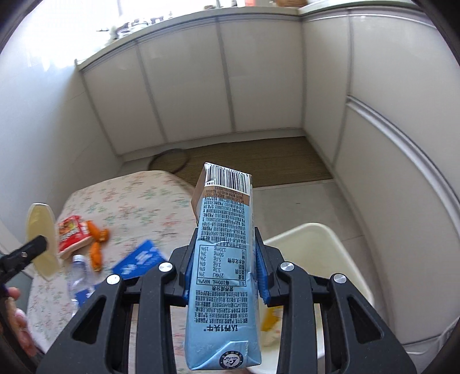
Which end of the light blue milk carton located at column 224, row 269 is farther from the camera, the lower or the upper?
the upper end
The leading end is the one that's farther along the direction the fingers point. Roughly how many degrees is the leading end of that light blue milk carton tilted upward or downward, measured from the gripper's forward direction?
upward by 34°
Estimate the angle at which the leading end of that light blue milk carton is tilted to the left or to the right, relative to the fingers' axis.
to the right by 1°
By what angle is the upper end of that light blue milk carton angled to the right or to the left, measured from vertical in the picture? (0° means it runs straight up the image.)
to the right by 1°
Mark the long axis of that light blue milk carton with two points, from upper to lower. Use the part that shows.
column 226, row 163 and column 221, row 371
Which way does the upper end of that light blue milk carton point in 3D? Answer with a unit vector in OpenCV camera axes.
[0.01, -0.74, 0.67]
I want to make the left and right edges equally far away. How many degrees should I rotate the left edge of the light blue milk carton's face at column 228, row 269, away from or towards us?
0°
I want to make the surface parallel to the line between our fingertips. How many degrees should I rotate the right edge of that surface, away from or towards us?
turn it away from us by 1°
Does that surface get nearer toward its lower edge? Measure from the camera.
yes
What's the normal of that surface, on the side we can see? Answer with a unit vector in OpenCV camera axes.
[0.00, -0.67, -0.74]
